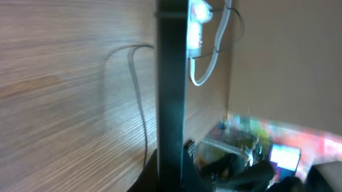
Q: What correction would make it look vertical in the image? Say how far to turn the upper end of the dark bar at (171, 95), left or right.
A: turn it 1° left
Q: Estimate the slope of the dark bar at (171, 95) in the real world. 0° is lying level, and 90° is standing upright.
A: 0°
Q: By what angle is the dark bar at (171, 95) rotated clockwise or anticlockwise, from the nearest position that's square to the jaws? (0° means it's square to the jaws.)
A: 0°
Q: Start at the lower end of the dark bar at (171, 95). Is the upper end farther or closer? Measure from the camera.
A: closer
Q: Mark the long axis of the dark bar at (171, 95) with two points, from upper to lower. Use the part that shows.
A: (172, 0) and (170, 191)
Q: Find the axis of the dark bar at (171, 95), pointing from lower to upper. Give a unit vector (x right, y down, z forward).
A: (0.01, -0.95, -0.32)
